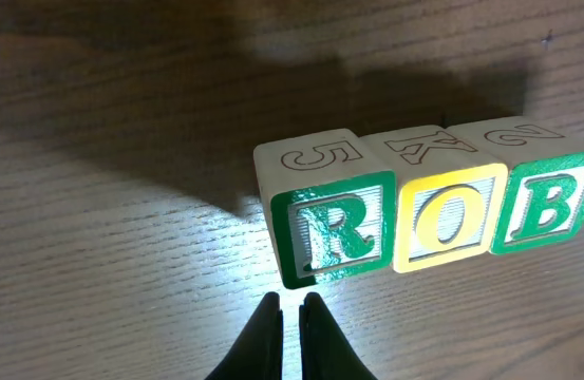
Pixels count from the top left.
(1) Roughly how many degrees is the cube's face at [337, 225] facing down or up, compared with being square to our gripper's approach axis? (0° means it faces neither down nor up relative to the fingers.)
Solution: 1° down
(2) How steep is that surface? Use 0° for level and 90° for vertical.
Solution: 2°
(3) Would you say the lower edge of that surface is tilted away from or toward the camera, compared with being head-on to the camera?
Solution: Away
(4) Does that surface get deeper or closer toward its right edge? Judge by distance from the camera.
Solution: Deeper
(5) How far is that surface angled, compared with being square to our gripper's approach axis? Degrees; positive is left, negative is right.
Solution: -12
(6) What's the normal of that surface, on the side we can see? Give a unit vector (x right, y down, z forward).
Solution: x=0.21, y=0.44, z=-0.87
